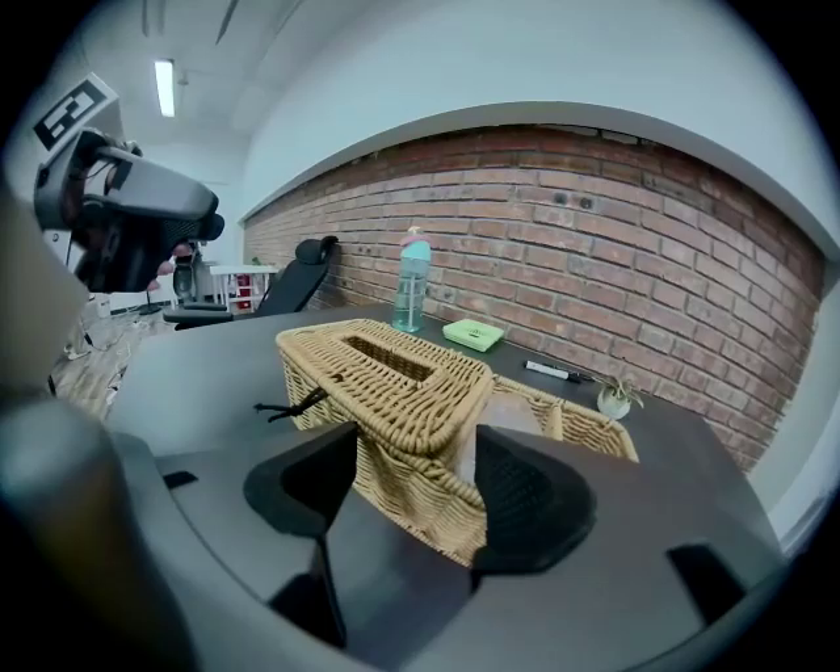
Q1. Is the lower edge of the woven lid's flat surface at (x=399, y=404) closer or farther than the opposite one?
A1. Closer.

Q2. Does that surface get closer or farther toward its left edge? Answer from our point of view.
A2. Closer.

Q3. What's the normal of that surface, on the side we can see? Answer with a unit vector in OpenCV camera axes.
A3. x=0.23, y=-0.90, z=-0.38

